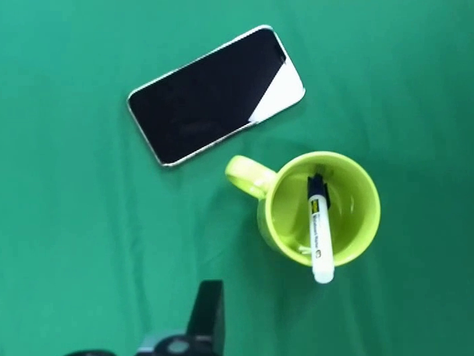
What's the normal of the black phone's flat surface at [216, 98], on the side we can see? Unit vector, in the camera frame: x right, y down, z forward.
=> x=0.05, y=-0.12, z=-0.99
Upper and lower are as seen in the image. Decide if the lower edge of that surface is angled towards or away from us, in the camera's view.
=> towards us
